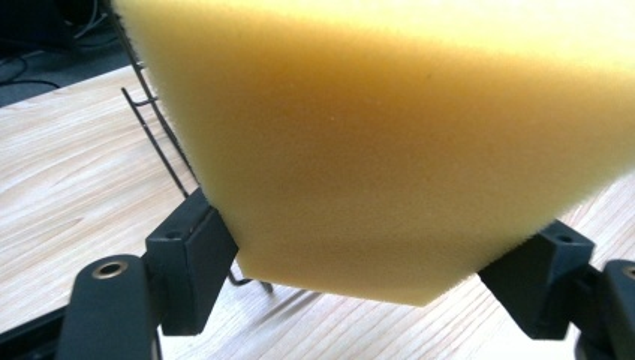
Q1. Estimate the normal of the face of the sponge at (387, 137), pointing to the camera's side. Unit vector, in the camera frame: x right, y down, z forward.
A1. (-0.16, 0.81, -0.56)

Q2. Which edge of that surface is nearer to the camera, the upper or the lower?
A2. Upper.

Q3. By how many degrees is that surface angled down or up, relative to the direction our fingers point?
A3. Down by 38 degrees.

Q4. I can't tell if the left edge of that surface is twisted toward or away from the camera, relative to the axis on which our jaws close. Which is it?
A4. Away.

